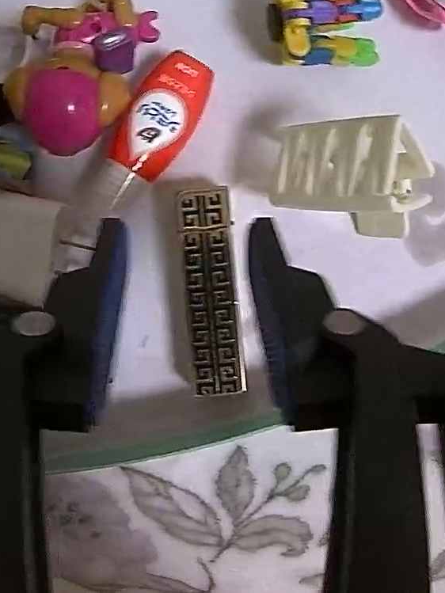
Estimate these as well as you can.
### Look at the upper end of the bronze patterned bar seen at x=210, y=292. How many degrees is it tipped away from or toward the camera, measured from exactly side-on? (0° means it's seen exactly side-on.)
toward by 3°

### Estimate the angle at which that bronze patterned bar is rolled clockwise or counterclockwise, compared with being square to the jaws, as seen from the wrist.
counterclockwise by 6°

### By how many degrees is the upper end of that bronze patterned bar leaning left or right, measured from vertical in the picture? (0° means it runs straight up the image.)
left by 5°

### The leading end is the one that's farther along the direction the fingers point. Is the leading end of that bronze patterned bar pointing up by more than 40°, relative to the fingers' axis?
yes

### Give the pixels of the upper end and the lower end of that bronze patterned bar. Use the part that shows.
x=200, y=187 and x=219, y=396

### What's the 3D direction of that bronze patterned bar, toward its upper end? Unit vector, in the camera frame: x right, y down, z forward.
(-0.09, -0.99, -0.06)

